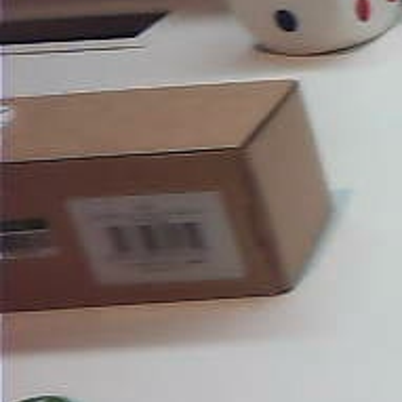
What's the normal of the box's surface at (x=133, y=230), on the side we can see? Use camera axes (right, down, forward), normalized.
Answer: x=-0.39, y=0.48, z=-0.79
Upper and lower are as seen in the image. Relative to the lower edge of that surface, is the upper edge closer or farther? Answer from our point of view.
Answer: closer
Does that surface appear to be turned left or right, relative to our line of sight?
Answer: left
